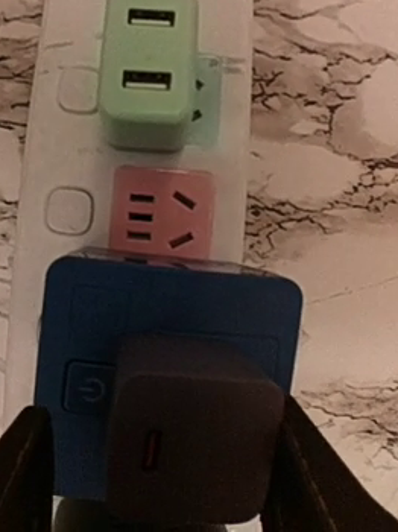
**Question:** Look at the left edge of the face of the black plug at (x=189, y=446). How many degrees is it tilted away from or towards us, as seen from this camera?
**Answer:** 5° towards

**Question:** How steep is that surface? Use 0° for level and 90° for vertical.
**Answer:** 1°

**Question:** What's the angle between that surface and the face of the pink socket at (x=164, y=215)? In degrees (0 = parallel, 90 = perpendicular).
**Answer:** 1°

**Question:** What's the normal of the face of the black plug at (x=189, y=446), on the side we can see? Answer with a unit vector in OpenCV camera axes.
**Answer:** x=0.11, y=0.05, z=-0.99

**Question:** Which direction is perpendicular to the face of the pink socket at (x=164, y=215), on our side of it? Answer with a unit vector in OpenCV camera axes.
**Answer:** x=0.12, y=0.05, z=-0.99

